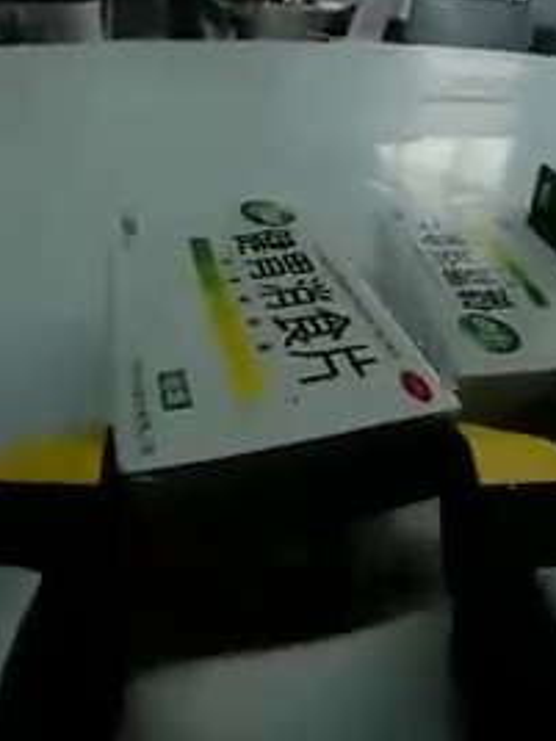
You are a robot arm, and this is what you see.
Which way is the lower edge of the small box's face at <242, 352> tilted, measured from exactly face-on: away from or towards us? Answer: Towards
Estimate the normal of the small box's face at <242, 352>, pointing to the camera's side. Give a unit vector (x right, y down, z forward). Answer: [-0.05, -0.75, -0.65]
